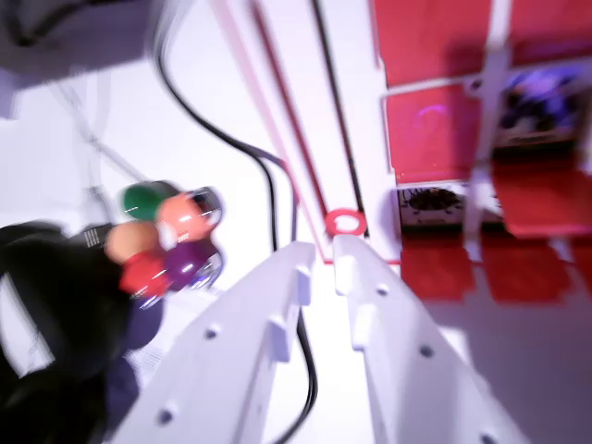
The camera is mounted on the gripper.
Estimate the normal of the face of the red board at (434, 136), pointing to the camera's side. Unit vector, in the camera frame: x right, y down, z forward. (-0.17, 0.77, -0.61)
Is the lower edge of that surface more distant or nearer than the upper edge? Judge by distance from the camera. more distant
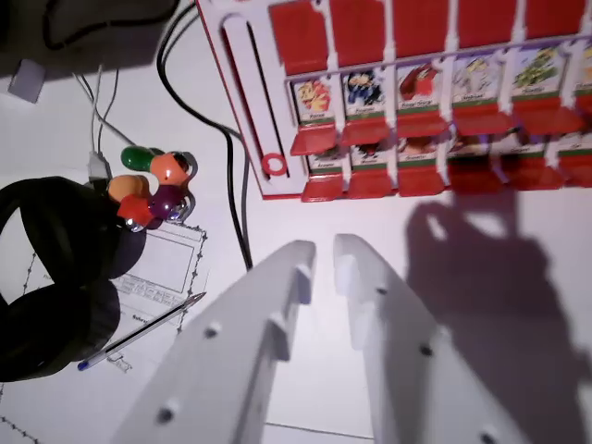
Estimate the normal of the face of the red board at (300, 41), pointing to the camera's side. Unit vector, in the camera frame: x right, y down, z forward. (-0.16, 0.66, -0.73)
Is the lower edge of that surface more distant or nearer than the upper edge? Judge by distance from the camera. more distant
